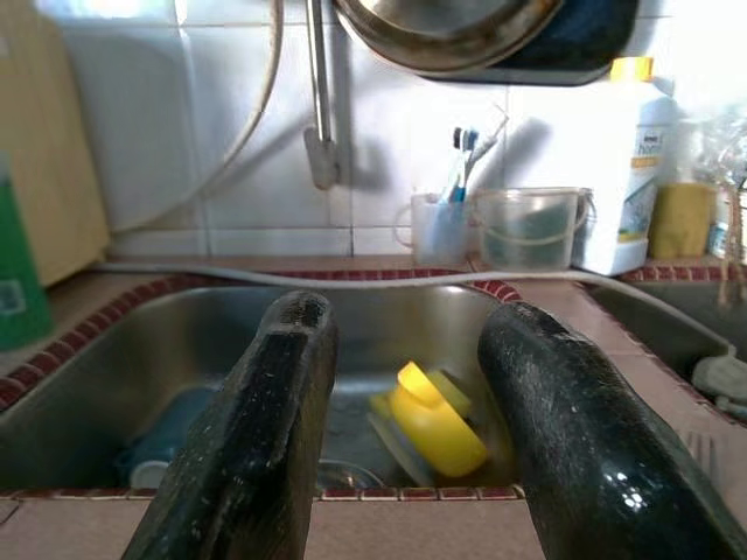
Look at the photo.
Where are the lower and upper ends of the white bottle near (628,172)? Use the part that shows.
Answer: (610,275) and (649,56)
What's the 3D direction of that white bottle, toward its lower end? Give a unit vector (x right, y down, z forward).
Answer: x=-0.02, y=0.95, z=0.31
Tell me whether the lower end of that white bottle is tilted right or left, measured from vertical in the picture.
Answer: left
